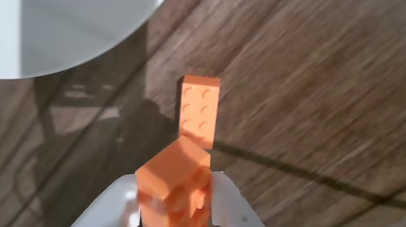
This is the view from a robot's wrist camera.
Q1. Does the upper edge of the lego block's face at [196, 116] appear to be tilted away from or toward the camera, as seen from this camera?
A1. toward the camera

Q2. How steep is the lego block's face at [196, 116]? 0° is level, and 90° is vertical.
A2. 6°

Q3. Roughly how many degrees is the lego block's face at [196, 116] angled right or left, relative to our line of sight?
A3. 2° right

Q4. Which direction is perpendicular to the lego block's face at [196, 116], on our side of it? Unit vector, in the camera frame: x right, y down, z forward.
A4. x=0.05, y=0.48, z=-0.87

